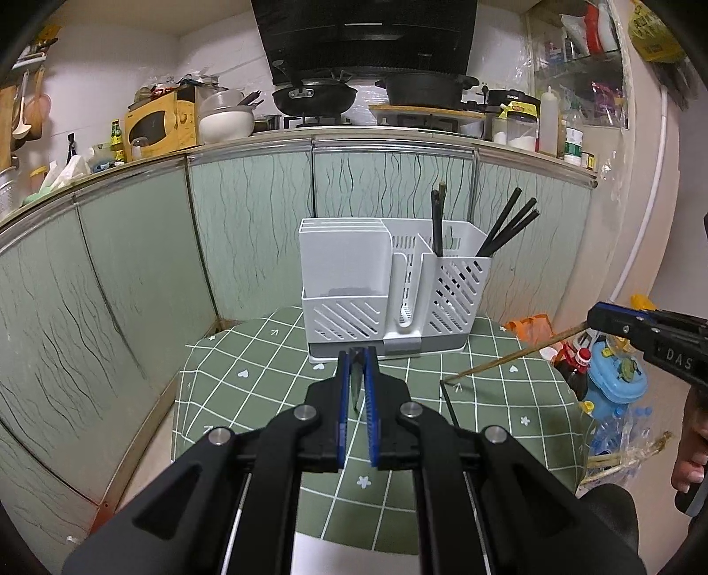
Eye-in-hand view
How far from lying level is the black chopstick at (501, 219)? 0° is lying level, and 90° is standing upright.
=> 68°
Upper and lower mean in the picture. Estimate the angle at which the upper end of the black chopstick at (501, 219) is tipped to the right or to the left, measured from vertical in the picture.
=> 31° right
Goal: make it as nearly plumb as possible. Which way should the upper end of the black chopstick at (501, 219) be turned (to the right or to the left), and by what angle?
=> turn it 18° left
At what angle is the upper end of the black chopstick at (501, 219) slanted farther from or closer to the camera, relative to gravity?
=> 14° closer
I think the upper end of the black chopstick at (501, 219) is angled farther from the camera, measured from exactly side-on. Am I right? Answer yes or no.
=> no
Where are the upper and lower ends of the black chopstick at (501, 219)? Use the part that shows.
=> (519, 187) and (482, 251)
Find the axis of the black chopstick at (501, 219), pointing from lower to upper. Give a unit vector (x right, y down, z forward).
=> [0.15, -0.60, -0.78]
